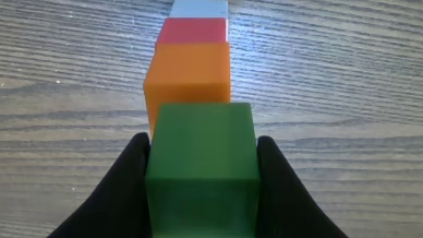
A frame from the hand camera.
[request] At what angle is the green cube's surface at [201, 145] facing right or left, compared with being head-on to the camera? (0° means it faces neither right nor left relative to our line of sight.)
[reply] 2° left
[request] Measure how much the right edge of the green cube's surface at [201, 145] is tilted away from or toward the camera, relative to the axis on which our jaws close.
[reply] 2° toward
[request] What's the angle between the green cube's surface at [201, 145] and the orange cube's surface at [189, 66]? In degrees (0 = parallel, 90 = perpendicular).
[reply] 5°
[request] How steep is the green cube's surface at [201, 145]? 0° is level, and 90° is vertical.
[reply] 78°
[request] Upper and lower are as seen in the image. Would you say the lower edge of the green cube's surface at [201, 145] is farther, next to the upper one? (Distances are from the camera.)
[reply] No
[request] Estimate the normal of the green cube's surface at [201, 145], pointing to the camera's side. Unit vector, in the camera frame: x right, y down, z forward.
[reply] [-0.01, -0.65, -0.76]
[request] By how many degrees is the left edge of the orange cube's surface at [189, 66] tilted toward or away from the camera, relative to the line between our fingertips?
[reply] 0°
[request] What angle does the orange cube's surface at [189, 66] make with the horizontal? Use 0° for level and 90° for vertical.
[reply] 83°
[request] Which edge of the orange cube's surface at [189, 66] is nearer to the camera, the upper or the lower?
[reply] Lower
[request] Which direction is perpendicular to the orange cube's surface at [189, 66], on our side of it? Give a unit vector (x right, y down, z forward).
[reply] [0.03, -0.71, -0.70]
